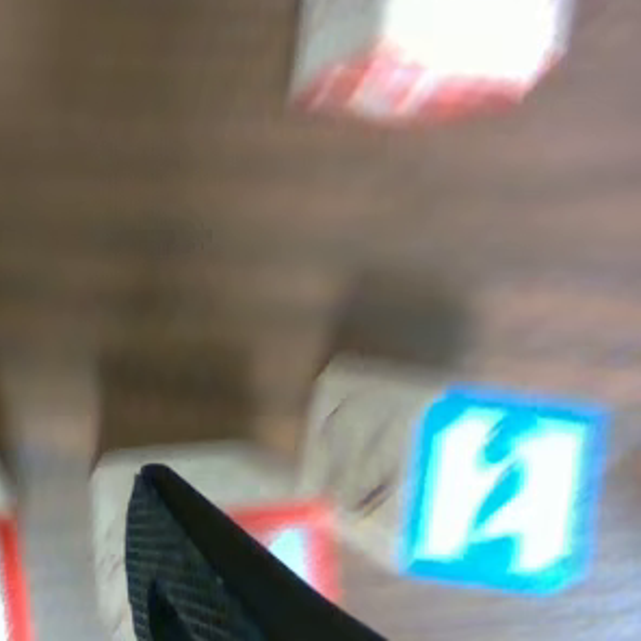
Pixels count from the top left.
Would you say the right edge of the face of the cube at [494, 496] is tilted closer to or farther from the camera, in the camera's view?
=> farther from the camera
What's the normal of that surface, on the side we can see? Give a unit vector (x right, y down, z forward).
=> [0.52, 0.04, -0.86]
